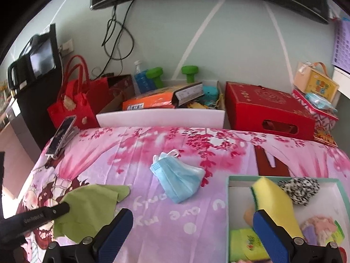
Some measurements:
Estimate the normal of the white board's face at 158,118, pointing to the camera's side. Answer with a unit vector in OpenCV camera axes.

[-0.19, 0.40, -0.90]

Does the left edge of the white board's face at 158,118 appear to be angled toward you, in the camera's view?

Nope

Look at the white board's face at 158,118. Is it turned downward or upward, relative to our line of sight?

Down

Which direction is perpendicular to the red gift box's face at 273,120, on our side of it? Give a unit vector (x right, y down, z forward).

[-0.16, 0.25, -0.95]

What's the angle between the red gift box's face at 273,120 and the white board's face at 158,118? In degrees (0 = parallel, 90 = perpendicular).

9°

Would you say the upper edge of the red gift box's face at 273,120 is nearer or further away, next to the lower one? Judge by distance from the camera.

Nearer

